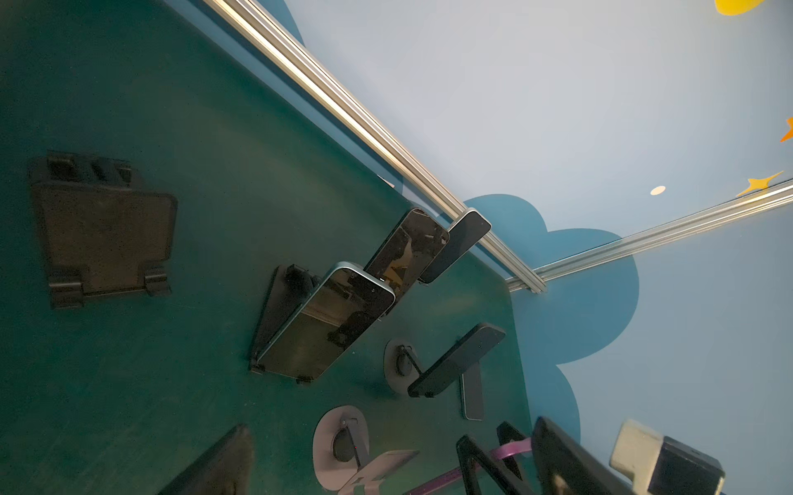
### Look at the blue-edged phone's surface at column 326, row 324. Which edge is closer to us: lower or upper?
Upper

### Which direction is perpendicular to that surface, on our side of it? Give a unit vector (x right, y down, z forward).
[0.22, 0.56, -0.80]

